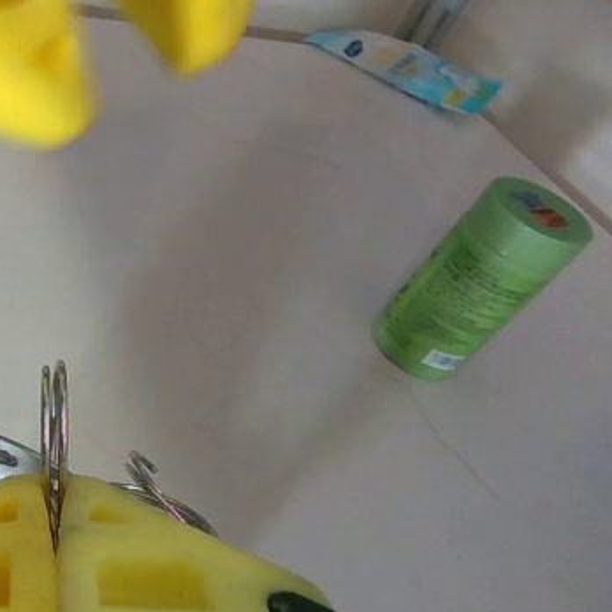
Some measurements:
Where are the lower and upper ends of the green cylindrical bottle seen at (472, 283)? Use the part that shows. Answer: (397, 365) and (555, 194)
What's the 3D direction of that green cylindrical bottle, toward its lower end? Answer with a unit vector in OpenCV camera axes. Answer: (-0.45, 0.67, 0.59)
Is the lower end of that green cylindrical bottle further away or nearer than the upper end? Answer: further away
